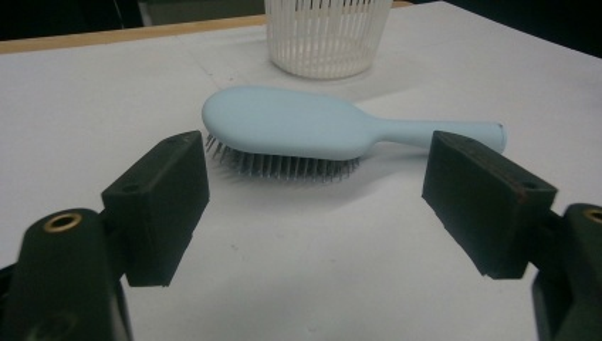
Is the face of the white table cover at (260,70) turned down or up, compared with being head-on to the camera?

up

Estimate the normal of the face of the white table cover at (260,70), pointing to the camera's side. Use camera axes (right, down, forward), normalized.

(0.08, -0.72, -0.69)

